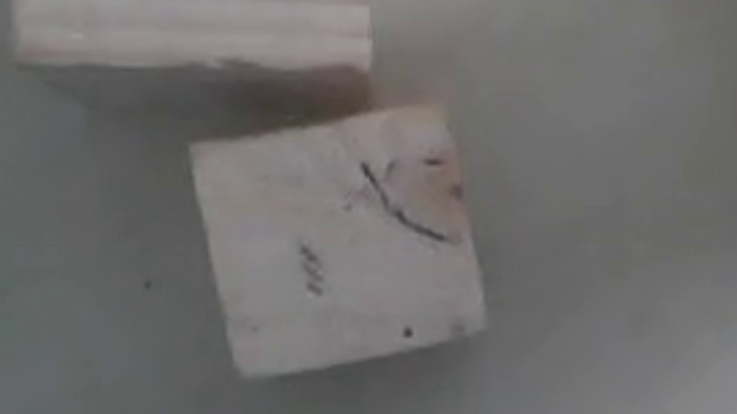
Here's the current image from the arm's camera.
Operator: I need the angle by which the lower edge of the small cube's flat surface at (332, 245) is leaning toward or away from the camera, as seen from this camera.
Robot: toward by 1°
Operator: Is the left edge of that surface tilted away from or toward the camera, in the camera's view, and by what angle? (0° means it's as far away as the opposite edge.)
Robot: away by 2°
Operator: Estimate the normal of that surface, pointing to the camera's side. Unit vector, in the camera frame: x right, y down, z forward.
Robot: [-0.02, -0.05, -1.00]
